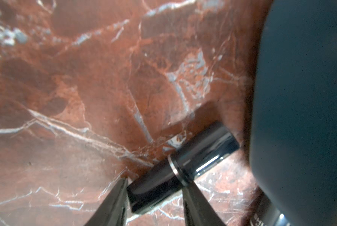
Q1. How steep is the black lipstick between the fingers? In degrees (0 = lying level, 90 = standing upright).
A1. 2°

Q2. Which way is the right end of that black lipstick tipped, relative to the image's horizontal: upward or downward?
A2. Up

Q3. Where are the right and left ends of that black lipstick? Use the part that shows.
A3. [230, 132] and [129, 205]

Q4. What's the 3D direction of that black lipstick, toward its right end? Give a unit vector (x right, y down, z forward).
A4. (0.80, -0.60, -0.02)

